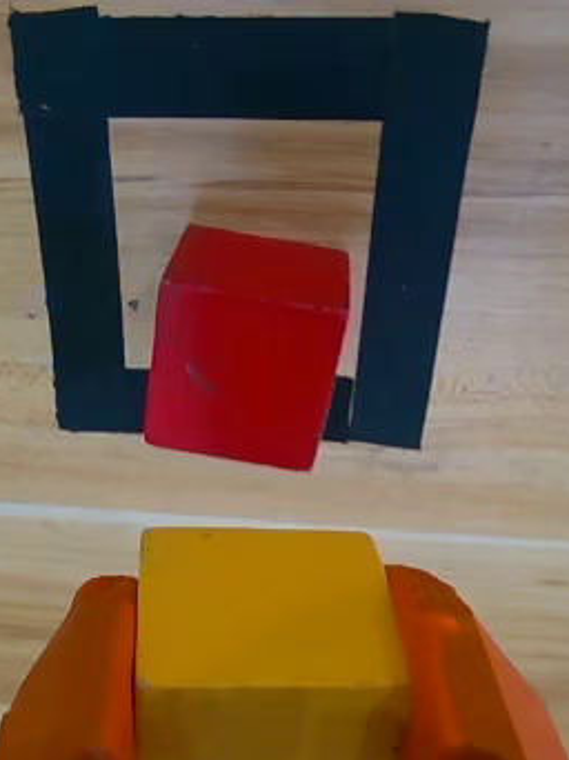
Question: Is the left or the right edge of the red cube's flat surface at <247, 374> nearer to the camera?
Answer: right

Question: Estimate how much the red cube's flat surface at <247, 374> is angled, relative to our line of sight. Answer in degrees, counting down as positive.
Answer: 25

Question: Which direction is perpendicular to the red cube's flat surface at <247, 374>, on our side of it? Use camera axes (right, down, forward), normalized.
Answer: (-0.10, 0.43, -0.90)

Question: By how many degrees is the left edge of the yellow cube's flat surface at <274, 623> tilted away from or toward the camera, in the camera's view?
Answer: toward by 5°

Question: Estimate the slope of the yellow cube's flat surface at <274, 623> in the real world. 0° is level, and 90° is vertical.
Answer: 84°

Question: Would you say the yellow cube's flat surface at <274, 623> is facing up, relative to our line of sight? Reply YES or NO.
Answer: YES

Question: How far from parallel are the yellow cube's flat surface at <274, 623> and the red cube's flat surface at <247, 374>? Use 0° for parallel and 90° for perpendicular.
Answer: 85°

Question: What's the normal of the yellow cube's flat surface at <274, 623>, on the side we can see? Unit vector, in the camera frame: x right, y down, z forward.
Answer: (0.07, -0.85, -0.52)

